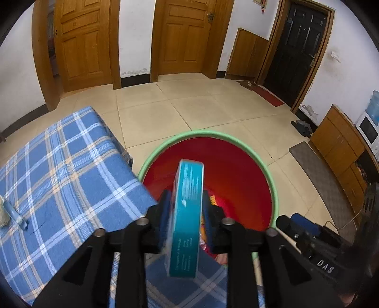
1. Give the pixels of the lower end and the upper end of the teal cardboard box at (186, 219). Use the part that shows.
(181, 277) and (191, 160)
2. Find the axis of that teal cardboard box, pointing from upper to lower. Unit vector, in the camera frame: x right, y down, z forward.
(-0.07, 0.77, -0.63)
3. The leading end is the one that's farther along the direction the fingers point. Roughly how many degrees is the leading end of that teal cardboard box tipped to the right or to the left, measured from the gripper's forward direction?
6 degrees to the right
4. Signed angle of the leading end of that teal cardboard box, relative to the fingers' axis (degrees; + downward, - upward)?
-37
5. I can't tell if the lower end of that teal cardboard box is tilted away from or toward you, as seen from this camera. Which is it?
toward me
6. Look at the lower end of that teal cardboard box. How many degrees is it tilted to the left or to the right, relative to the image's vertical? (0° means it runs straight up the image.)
5 degrees to the left
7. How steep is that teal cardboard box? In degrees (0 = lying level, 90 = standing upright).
1 degree
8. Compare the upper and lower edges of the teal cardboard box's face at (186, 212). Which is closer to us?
the lower edge
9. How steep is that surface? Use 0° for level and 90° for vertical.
3 degrees
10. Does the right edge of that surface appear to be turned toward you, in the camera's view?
no
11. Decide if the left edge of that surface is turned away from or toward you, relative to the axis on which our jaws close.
toward me
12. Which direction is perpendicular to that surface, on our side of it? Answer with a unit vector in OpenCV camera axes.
(0.18, -0.62, -0.77)
